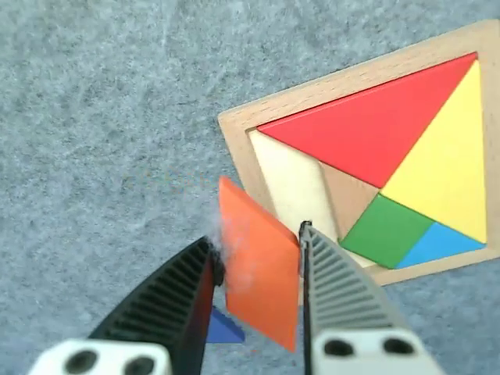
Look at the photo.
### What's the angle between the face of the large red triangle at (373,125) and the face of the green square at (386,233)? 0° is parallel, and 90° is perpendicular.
2 deg

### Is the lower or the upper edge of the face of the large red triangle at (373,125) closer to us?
The upper edge

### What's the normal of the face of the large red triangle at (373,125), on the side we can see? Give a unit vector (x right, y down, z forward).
[-0.02, 0.42, -0.91]

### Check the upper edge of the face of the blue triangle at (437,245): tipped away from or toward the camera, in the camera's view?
Toward the camera

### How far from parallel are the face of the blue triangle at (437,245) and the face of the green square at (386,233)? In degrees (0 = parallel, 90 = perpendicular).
1 deg

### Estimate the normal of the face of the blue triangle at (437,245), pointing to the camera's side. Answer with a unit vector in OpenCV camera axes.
[-0.02, 0.45, -0.89]

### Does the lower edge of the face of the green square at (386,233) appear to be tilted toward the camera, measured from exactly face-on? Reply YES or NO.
NO

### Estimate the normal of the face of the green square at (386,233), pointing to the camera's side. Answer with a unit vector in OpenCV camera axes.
[-0.01, 0.45, -0.89]

